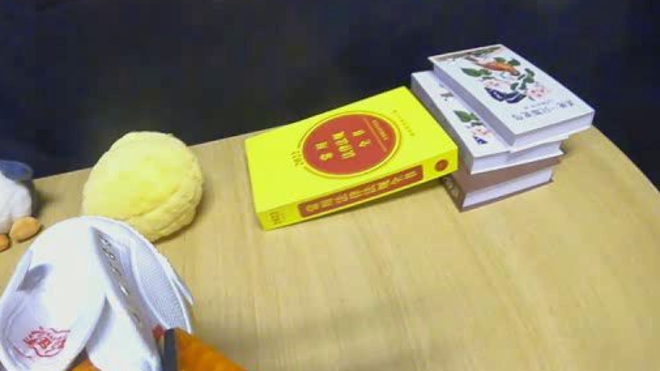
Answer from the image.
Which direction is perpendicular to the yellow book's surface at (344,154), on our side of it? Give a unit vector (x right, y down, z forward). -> (-0.19, -0.69, -0.70)
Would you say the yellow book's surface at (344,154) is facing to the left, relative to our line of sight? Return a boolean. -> true
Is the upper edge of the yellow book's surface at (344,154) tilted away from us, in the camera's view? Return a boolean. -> true
